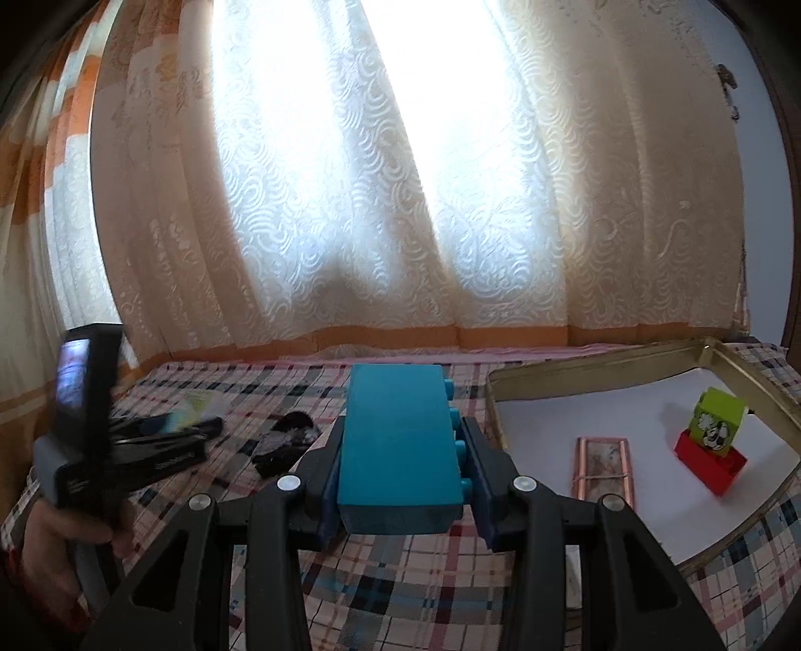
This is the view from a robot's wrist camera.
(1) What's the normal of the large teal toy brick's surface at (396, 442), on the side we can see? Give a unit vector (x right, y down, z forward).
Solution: x=0.03, y=-0.81, z=-0.58
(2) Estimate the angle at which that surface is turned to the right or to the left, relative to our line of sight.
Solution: 1 deg right
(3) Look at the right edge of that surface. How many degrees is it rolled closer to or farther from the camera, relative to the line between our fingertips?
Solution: 2 deg farther
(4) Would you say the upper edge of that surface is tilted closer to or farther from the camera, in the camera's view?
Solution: farther
